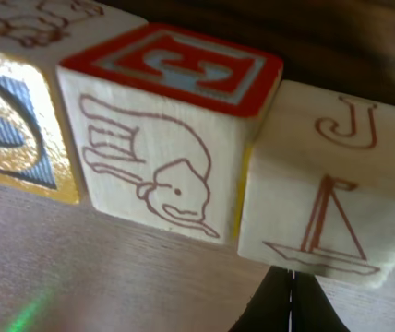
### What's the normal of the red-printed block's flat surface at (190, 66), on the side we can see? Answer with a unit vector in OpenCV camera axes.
(0.04, -0.75, -0.66)

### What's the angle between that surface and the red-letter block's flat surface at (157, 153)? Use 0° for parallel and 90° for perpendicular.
87 degrees

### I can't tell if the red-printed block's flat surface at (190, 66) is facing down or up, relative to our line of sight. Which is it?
up

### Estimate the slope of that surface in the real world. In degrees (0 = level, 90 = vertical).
89 degrees

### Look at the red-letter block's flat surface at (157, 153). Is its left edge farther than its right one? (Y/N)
Y

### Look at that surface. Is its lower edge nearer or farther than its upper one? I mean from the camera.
farther

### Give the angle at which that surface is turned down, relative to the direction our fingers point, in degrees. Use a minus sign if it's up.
10

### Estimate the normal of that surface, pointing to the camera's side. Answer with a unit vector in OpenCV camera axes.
(-0.39, 0.56, -0.73)

